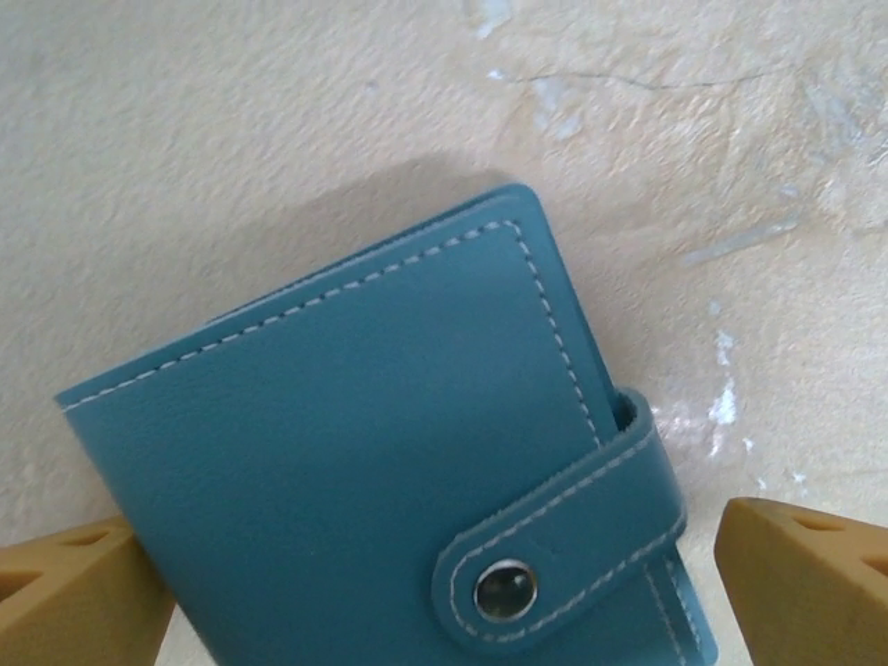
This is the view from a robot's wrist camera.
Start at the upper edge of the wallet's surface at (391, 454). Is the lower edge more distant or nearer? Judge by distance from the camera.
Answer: More distant.
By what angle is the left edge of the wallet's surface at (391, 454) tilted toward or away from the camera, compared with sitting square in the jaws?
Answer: Toward the camera by 7°.
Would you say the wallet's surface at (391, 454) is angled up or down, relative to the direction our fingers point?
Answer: Up.
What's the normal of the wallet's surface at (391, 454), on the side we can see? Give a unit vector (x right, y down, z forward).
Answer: [0.13, 0.08, -0.99]
